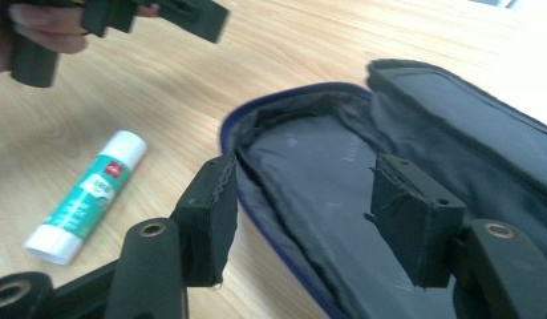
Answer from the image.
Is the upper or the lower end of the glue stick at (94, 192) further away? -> The upper end.
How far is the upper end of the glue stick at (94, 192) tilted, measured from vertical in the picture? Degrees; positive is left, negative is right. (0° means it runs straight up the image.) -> -37
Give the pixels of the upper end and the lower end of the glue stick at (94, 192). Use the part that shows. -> (136, 135) and (43, 259)
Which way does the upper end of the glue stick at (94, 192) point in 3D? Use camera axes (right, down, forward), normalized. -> [0.22, -0.75, 0.62]
